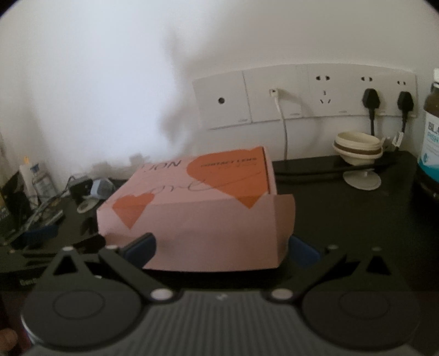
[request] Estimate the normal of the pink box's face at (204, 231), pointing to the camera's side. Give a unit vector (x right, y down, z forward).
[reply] x=-0.21, y=-0.02, z=-0.98
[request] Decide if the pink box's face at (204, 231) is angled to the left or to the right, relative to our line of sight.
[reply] Left
